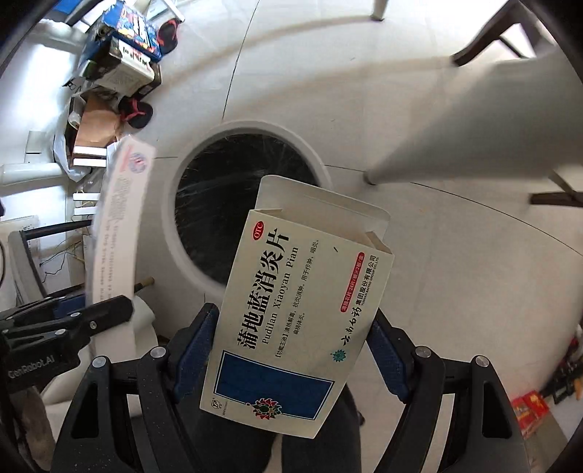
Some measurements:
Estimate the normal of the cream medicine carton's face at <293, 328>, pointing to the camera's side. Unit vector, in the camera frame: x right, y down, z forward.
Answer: (0.02, -0.04, -1.00)
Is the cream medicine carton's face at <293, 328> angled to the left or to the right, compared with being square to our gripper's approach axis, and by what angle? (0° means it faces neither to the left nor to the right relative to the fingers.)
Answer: 1° to the right.
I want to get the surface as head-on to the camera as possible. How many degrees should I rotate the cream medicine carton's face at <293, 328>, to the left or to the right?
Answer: Turn it 2° to the left.
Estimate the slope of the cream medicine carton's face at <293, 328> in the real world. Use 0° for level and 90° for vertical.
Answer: 14°.
